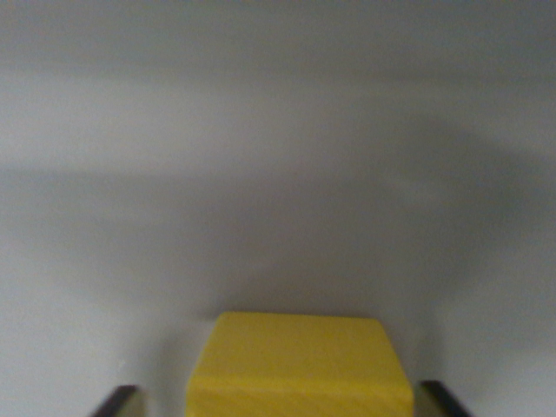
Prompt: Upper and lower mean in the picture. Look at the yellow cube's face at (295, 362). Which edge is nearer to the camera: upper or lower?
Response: The lower edge

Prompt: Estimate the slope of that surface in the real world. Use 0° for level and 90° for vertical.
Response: 89°

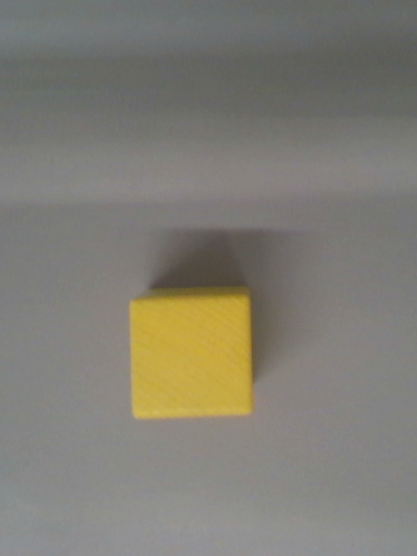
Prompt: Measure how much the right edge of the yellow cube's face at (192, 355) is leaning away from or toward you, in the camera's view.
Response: 4° toward me

